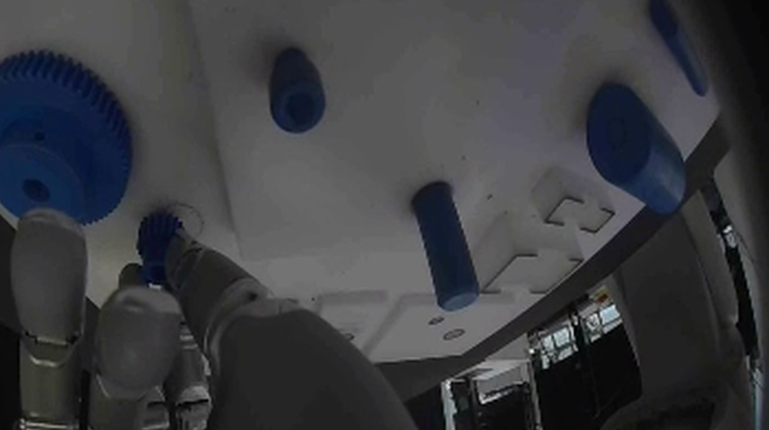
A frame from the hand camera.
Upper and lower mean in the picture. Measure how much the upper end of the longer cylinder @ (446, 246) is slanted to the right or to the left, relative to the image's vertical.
17 deg left

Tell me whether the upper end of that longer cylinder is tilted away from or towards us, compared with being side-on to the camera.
away

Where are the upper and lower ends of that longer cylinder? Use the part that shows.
(425, 186) and (463, 308)

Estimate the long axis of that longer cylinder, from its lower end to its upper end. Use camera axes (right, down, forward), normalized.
[-0.28, -0.80, 0.53]

